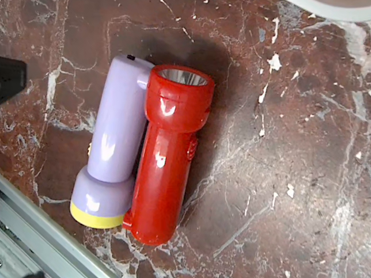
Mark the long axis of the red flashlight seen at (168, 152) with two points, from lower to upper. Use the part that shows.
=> (150, 244) and (185, 67)
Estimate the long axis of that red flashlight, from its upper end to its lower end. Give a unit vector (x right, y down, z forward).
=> [-0.19, 0.86, 0.47]
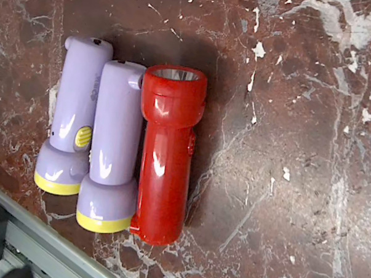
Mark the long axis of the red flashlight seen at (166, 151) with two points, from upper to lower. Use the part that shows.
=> (174, 65) and (158, 244)
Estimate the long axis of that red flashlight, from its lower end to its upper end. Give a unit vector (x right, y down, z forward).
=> [0.08, -0.90, -0.42]
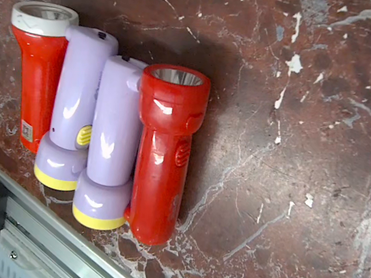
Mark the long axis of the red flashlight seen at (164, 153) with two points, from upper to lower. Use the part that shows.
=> (177, 65) and (150, 245)
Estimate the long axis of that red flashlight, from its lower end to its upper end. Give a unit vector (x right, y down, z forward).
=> [0.17, -0.86, -0.48]
